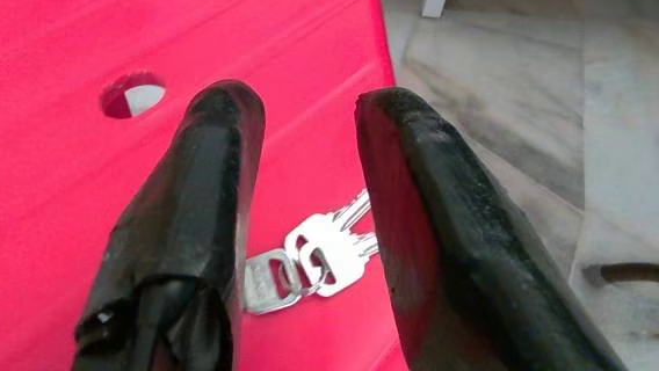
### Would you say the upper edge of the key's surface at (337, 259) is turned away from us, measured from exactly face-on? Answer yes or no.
yes

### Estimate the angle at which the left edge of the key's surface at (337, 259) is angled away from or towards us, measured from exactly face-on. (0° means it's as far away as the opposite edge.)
7 degrees towards

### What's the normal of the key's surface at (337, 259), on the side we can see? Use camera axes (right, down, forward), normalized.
x=0.10, y=-0.50, z=-0.86

